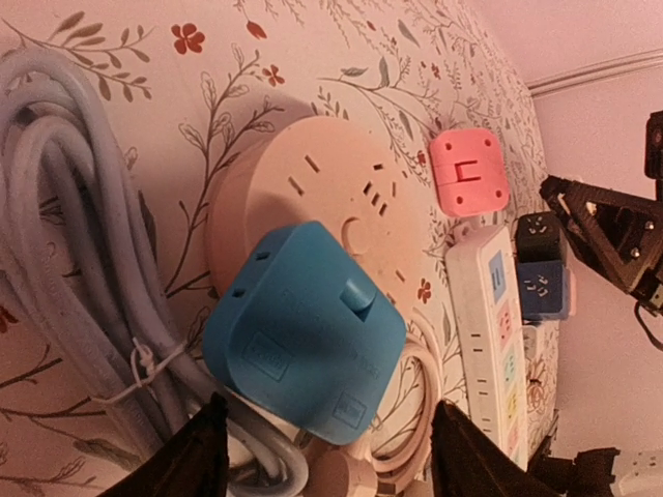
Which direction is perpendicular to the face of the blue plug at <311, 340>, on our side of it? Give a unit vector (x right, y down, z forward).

(0.64, -0.09, -0.76)

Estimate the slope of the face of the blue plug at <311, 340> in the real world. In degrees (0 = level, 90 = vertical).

4 degrees

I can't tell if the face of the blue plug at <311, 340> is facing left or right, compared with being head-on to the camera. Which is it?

right

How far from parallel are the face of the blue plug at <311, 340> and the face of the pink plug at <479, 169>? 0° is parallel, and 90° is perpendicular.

34 degrees

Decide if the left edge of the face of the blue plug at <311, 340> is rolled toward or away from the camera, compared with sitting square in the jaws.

toward the camera

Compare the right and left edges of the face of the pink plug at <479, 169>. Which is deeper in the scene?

the right edge

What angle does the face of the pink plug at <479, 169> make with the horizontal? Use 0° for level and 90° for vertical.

38 degrees

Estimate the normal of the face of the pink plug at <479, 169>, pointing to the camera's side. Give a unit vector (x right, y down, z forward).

(0.15, 0.12, -0.98)

